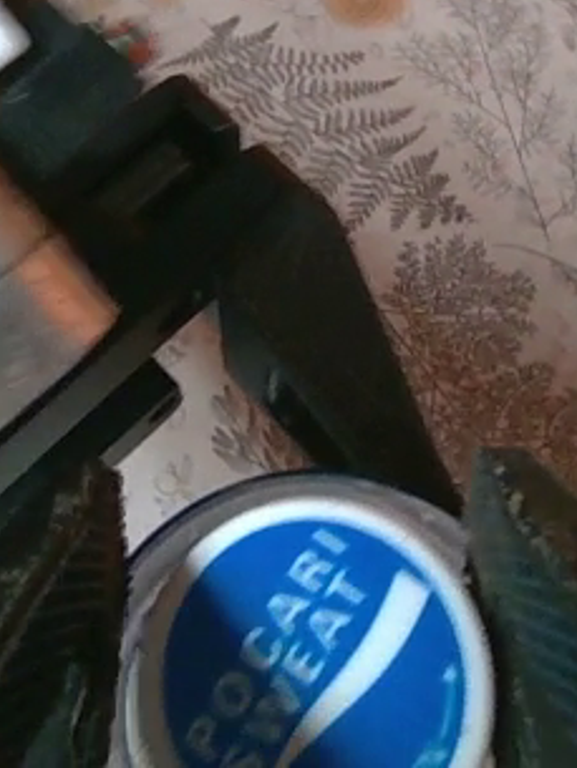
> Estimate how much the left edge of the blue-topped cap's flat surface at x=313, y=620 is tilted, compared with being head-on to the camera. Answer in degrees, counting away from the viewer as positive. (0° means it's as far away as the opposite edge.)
2
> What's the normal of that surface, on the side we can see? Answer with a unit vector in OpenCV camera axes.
[-0.05, -0.10, -0.99]
